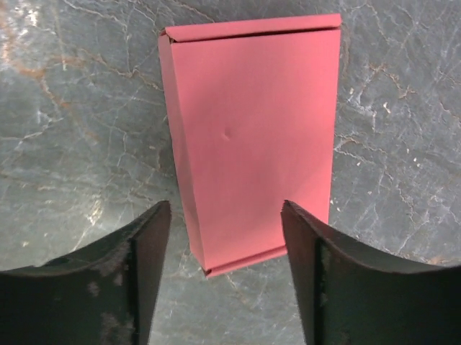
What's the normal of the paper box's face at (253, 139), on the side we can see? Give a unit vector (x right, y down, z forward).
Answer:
[0.33, 0.35, -0.88]
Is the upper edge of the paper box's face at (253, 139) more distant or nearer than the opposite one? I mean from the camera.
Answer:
nearer
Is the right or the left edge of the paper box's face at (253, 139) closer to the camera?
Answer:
left
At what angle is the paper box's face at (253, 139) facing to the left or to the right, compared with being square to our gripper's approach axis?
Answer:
right by 21°
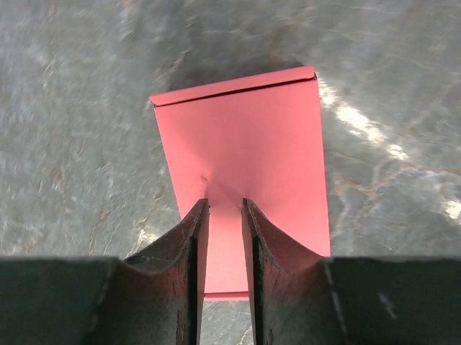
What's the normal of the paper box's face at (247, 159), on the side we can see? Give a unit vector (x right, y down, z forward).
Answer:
[-0.12, 0.35, -0.93]
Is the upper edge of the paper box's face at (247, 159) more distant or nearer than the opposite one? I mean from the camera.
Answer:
nearer
